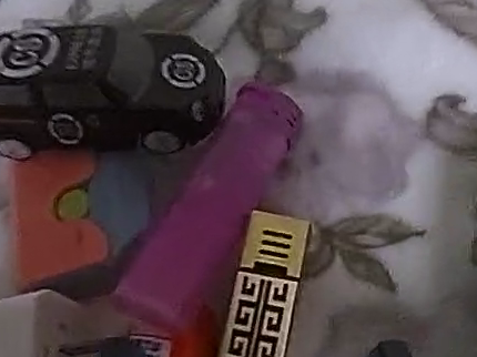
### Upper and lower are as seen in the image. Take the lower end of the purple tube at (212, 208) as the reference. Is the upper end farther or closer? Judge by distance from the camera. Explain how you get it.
Ends: upper (283, 93); lower (142, 324)
Axis, lower to upper (right, down, forward): x=0.40, y=-0.67, z=0.63
Result: farther

